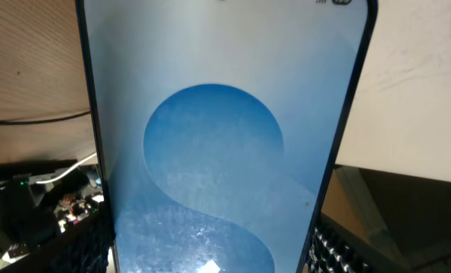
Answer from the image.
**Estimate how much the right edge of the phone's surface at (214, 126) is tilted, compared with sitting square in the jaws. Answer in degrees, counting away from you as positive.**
-2

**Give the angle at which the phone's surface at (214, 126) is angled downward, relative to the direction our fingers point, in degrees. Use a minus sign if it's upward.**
-5

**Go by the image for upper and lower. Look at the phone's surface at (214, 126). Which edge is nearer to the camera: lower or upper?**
upper

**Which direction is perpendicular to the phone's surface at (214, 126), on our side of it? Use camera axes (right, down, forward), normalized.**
x=0.02, y=0.36, z=-0.93

